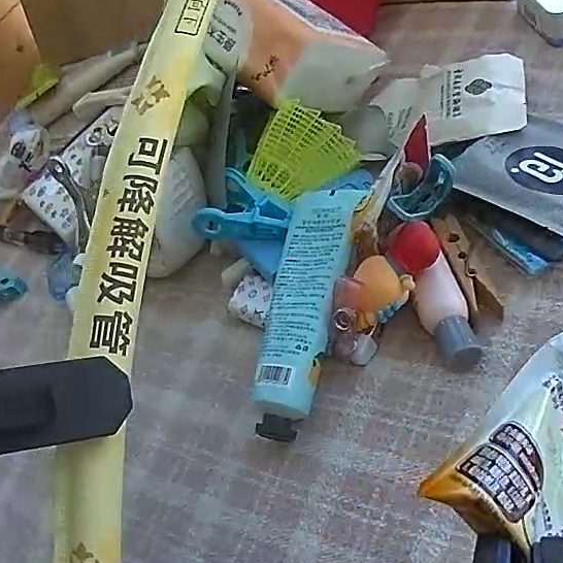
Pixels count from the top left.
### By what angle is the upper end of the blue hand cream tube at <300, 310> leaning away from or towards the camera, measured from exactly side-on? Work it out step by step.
Ends: upper <331, 180>; lower <275, 440>
Axis, lower to upper (right, down, forward): (0.21, -0.87, 0.45)
Result: Away from the camera by 26°.

